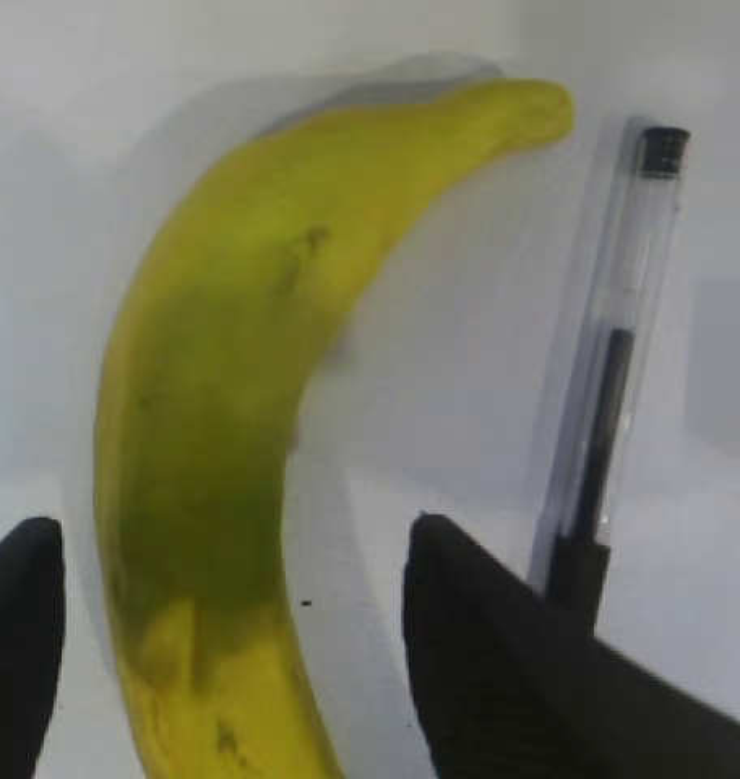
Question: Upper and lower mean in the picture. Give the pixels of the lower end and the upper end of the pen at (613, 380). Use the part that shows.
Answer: (568, 624) and (660, 127)

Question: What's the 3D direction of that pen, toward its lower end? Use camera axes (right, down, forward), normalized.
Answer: x=-0.16, y=0.98, z=0.05

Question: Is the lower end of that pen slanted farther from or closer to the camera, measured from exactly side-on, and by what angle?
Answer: 0 degrees

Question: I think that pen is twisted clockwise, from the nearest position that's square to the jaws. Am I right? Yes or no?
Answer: yes

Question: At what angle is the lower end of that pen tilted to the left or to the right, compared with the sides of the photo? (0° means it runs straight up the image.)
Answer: left by 10 degrees

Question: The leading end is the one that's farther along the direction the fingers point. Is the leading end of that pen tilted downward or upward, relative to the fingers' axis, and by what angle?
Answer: up by 72 degrees

